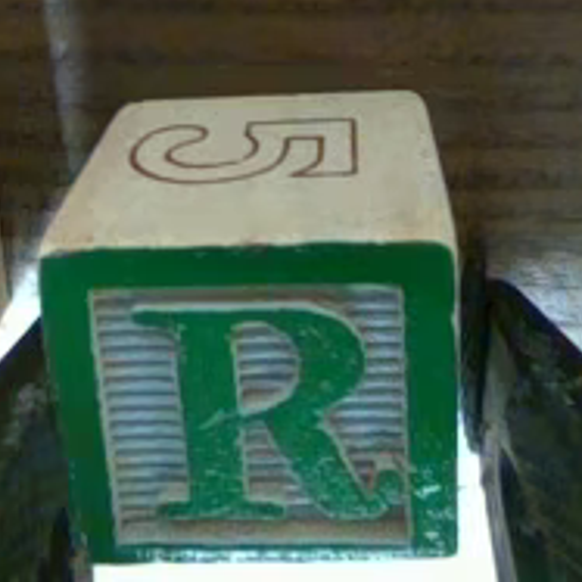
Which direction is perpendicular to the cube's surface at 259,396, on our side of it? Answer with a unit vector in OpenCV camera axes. x=0.00, y=0.45, z=-0.89
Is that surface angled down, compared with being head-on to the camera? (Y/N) Y
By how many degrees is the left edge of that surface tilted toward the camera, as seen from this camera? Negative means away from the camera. -2
